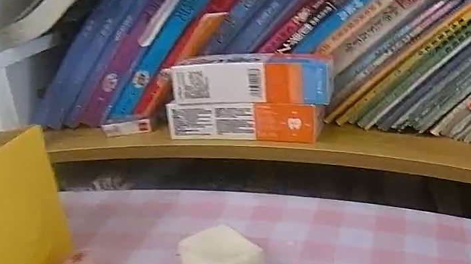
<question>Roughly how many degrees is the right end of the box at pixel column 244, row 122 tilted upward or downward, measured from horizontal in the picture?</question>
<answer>down by 1°</answer>
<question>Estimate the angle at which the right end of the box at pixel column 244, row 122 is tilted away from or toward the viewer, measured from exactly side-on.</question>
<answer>toward by 17°</answer>
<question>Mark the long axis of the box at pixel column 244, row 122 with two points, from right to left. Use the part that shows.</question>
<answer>column 323, row 125 and column 166, row 122</answer>
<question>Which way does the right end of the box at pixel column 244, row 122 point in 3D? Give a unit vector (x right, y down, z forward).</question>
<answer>x=0.95, y=0.03, z=-0.31</answer>
